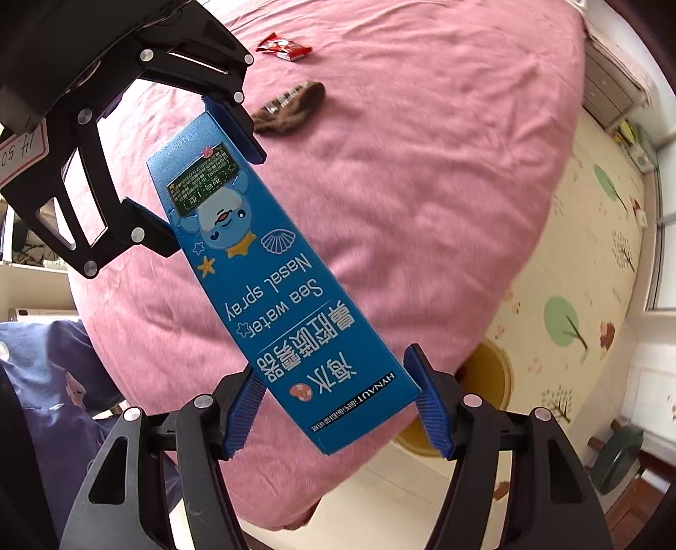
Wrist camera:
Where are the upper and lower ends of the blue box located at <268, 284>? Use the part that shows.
<175, 129> and <377, 429>
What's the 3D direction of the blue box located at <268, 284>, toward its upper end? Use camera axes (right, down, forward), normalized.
x=-0.60, y=-0.79, z=0.15
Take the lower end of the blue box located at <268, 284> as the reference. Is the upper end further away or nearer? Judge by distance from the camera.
further away
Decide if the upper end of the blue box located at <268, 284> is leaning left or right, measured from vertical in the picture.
left
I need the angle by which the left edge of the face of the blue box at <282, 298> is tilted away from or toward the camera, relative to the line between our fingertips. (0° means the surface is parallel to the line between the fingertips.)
3° away
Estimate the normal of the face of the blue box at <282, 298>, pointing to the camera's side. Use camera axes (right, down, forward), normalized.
x=-0.04, y=-0.16, z=-0.99
